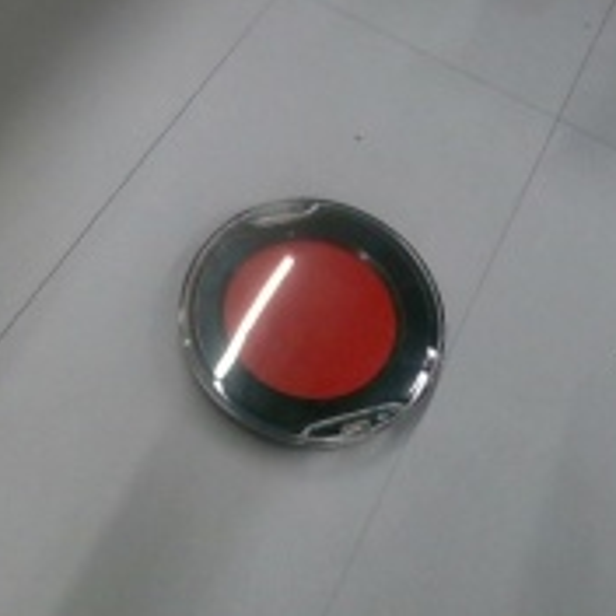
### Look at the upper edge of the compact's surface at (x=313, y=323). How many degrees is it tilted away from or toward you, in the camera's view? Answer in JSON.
{"direction": "away", "degrees": 24}

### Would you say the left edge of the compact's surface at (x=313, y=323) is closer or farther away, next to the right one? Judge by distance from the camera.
closer

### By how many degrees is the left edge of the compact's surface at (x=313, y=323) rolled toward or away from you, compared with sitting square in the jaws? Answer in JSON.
{"direction": "toward", "degrees": 6}

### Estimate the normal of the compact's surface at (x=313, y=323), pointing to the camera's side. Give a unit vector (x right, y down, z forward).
x=0.16, y=-0.42, z=-0.89

